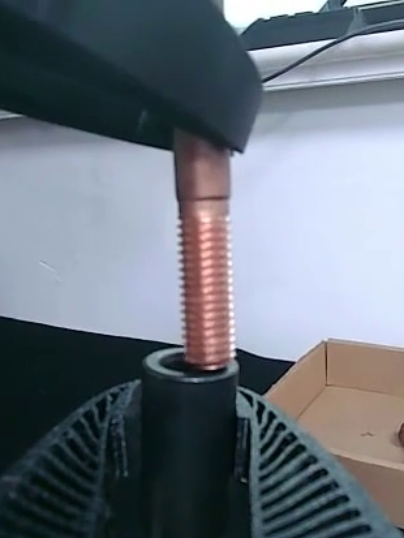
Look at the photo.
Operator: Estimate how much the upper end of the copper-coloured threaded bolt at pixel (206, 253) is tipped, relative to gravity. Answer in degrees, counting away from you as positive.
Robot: 1
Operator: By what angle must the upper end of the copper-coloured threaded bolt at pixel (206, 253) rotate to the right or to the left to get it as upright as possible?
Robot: turn it to the left by 5 degrees
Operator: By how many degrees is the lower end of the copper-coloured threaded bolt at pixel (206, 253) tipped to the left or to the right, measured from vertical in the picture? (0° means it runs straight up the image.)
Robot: to the right by 1 degree
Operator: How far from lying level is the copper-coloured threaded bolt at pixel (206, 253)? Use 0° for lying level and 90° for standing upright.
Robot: 85 degrees
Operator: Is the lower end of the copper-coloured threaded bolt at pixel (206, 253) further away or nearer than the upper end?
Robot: further away
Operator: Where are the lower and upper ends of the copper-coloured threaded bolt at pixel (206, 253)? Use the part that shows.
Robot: (208, 369) and (204, 131)
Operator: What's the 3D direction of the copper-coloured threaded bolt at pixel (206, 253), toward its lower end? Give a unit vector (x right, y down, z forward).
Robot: x=0.02, y=0.97, z=0.24
